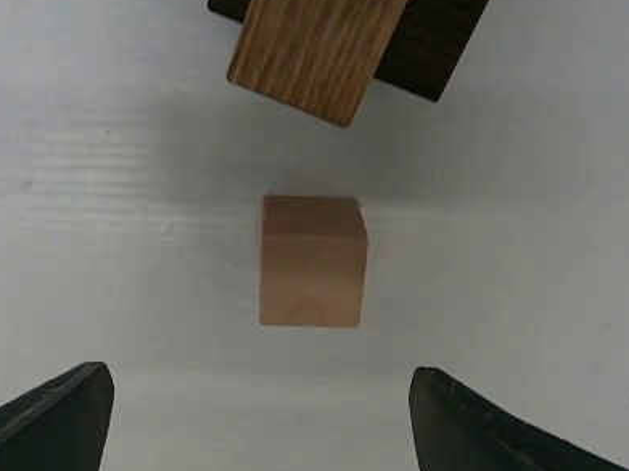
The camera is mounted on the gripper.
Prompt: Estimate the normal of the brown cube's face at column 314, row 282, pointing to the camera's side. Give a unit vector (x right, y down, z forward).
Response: [0.07, 0.41, -0.91]

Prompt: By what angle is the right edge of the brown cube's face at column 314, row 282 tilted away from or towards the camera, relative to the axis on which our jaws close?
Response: away from the camera by 2 degrees

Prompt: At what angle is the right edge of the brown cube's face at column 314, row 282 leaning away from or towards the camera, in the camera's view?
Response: away from the camera by 5 degrees

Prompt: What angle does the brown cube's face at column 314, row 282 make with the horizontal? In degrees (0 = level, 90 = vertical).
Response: 1 degree

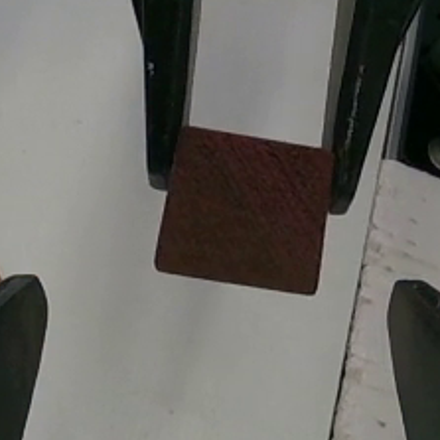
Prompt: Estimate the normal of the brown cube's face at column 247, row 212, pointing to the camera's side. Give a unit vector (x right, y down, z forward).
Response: [0.06, -0.27, -0.96]

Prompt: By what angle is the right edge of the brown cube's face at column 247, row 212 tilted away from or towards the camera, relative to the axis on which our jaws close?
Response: away from the camera by 5 degrees

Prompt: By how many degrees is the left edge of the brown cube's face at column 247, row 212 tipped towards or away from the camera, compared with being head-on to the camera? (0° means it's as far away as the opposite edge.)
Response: towards the camera by 6 degrees

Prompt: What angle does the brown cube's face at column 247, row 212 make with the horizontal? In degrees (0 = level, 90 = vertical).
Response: 16 degrees

